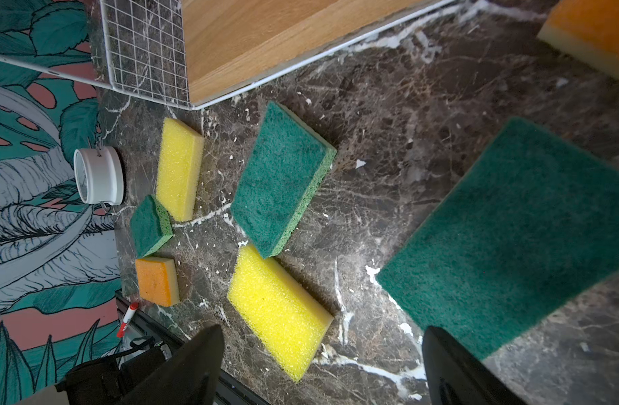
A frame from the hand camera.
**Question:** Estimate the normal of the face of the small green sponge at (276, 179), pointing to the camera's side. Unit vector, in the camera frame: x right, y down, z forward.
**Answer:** (-0.60, 0.09, -0.80)

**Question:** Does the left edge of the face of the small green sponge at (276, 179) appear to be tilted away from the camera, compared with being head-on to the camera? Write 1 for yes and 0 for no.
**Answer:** 1

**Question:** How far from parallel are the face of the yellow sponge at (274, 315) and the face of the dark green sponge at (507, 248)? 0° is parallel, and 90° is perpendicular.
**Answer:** 1 degree

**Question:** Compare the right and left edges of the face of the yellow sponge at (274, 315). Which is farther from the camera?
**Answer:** the left edge

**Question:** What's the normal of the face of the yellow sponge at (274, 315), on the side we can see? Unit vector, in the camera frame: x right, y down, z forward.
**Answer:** (-0.60, 0.07, -0.80)

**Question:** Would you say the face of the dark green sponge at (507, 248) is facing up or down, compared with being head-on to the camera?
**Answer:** down

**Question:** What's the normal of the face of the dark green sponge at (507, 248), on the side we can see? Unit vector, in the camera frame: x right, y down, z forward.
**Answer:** (-0.59, 0.09, -0.80)

